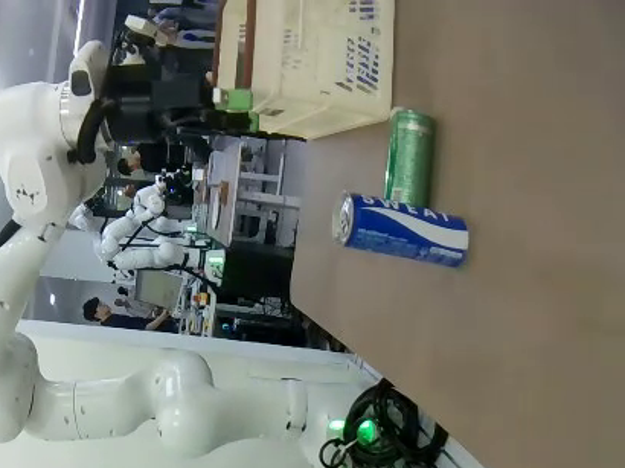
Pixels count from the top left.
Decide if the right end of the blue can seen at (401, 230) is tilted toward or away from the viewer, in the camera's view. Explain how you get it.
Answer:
Ends: right (468, 246); left (333, 216)
Axis, left to right (right, down, forward): x=0.96, y=0.15, z=0.24
Result: Away.
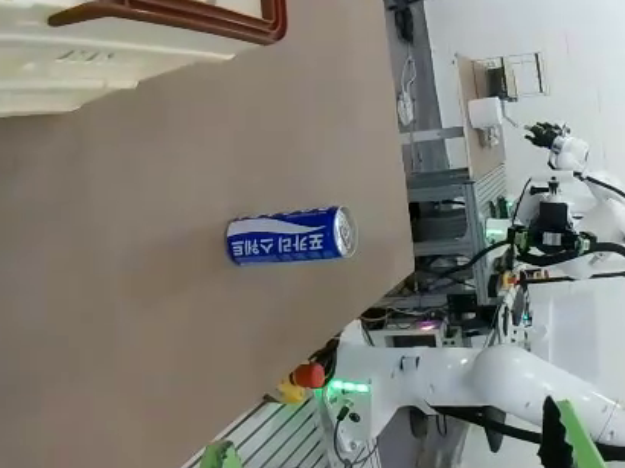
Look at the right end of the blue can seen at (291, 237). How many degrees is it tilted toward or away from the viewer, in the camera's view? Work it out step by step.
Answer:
Ends: right (356, 231); left (227, 244)
Axis, left to right (right, down, forward): x=0.90, y=-0.09, z=-0.42
Result: 27° toward.
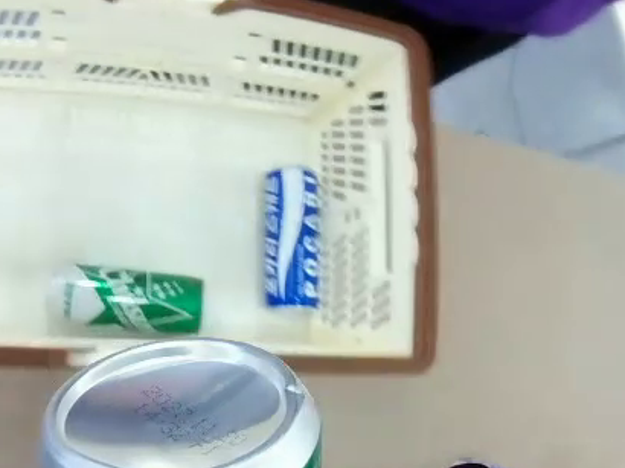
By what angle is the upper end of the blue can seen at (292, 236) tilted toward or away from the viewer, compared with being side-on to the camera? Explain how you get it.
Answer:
Ends: upper (293, 166); lower (290, 306)
Axis, lower to upper (right, down, forward): x=0.02, y=-0.98, z=0.17
Result: 10° away.
